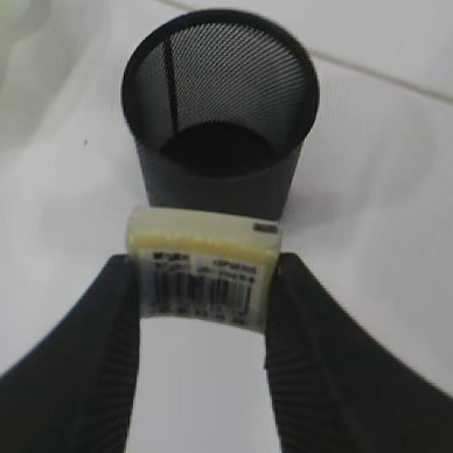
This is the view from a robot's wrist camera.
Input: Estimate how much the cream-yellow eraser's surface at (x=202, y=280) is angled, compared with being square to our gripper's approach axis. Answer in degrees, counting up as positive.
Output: -9
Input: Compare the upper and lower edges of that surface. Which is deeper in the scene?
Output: The lower edge.
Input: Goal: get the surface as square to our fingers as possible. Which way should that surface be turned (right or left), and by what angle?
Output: Turn it 8 degrees right.
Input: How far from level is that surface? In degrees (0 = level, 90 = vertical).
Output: 61 degrees.
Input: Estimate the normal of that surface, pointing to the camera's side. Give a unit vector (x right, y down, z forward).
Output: (-0.09, 0.66, -0.75)
